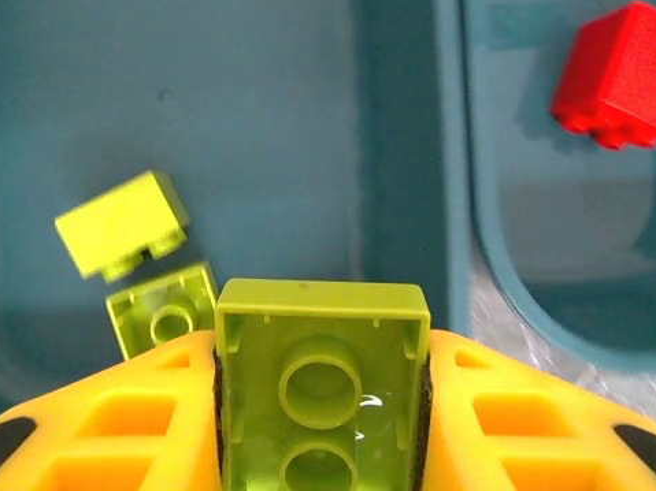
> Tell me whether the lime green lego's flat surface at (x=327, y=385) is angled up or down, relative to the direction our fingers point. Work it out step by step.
Normal (right, down, forward): [0.02, 0.26, -0.97]
Fingers: [-0.01, -0.57, 0.83]
Result: Up
